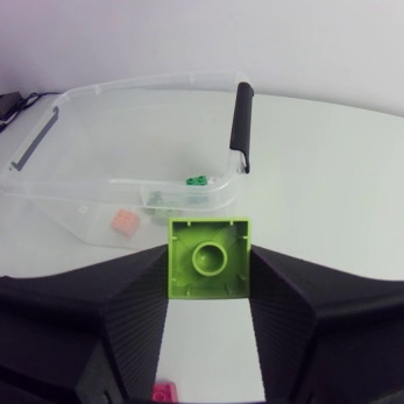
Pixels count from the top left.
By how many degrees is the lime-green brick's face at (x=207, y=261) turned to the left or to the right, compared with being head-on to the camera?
2 degrees right
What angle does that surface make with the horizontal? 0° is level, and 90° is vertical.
25 degrees
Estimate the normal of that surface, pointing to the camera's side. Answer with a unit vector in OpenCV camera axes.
(0.01, -0.21, -0.98)
